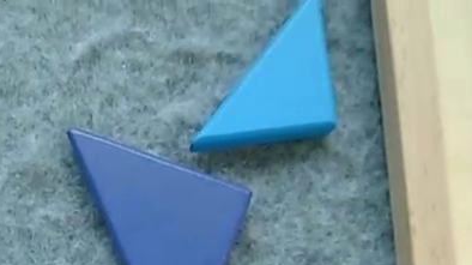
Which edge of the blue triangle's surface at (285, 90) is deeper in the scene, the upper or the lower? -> the upper edge
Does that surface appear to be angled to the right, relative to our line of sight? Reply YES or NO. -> YES
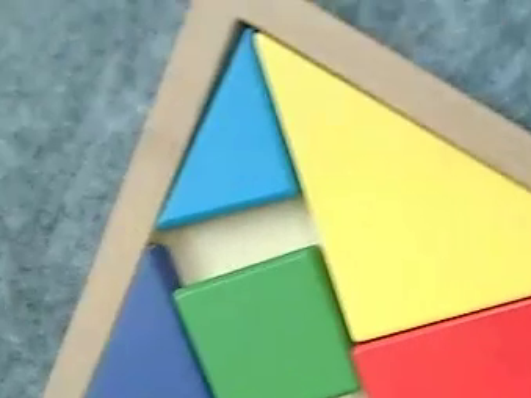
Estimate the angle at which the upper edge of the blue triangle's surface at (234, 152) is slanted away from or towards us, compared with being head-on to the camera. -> 0°
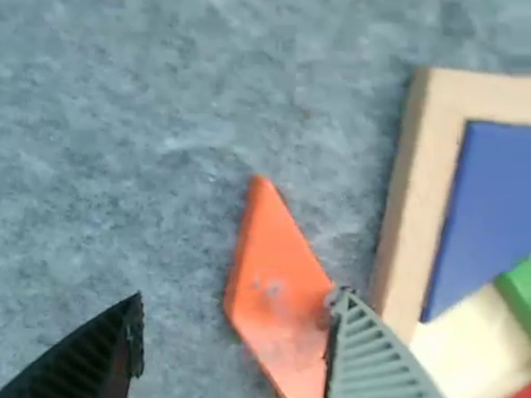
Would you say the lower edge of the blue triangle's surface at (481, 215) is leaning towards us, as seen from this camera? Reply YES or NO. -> NO
